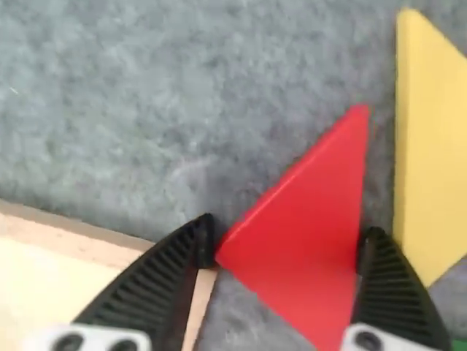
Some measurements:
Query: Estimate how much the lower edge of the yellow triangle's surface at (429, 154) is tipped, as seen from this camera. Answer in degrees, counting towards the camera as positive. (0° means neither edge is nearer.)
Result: -10
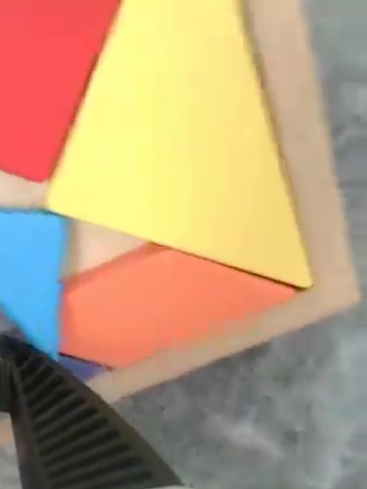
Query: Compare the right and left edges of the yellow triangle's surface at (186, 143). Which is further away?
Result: The right edge
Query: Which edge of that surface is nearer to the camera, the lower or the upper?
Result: The upper edge
